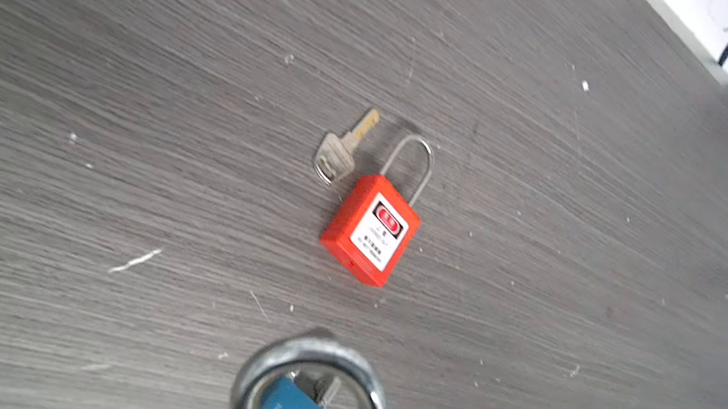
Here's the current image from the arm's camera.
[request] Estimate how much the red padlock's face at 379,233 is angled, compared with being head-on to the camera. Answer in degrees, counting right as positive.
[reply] 37
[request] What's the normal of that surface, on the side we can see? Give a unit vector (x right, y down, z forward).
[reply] [0.58, -0.02, -0.82]
